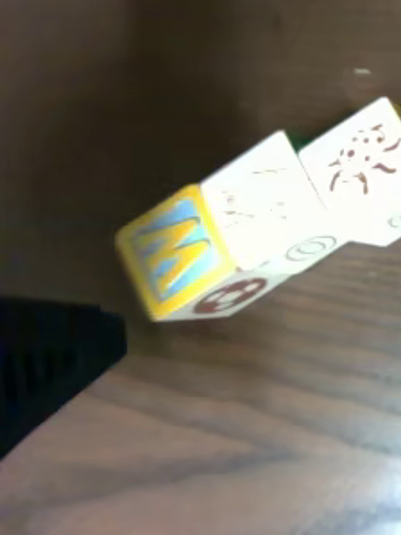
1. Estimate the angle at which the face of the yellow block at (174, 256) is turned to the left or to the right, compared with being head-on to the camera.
41 deg to the left
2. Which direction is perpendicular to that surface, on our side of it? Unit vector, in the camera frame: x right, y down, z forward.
[-0.63, 0.00, -0.78]
